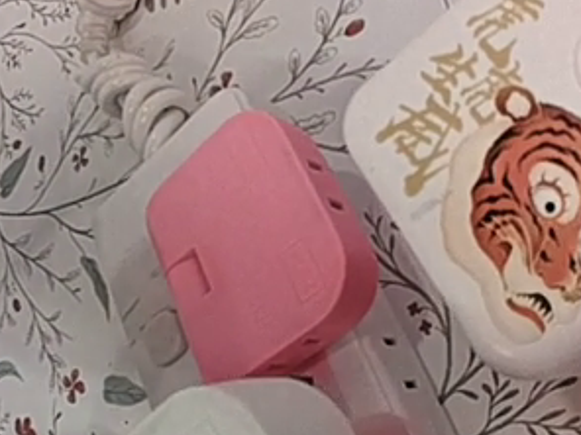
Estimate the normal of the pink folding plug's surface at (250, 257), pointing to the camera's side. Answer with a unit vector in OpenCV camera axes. (-0.58, -0.19, -0.79)
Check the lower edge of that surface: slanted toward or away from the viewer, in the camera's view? Toward the viewer.
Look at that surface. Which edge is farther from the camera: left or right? The left edge.
